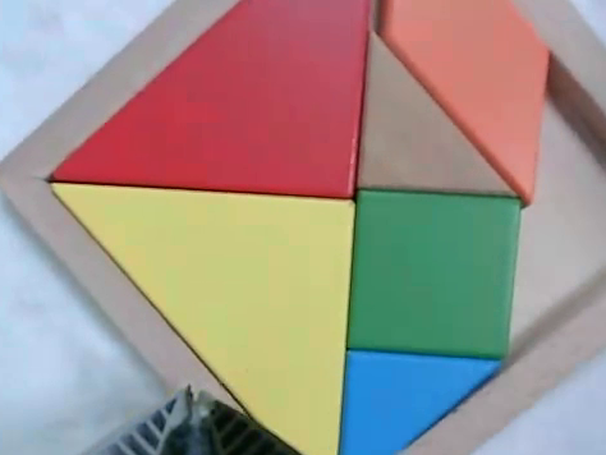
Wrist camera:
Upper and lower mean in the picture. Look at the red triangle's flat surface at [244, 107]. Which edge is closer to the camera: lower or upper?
The lower edge
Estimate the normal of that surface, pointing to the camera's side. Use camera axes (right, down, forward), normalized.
(0.07, -0.08, -0.99)
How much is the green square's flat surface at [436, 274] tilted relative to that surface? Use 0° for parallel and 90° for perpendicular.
3 degrees
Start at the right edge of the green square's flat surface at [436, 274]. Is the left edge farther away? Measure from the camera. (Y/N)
N
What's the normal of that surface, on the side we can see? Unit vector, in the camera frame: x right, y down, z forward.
(0.10, -0.04, -0.99)
